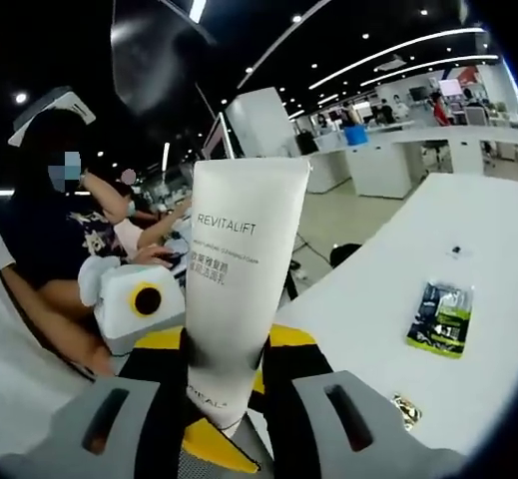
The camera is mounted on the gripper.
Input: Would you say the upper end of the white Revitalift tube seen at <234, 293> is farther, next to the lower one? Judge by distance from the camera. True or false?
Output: False
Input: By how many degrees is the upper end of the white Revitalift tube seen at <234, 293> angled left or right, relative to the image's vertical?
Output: Right by 8°
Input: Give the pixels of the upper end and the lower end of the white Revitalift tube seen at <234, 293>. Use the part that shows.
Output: <250, 149> and <212, 433>
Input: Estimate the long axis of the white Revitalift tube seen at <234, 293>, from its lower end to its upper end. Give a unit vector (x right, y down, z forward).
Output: [0.13, -0.98, -0.18]
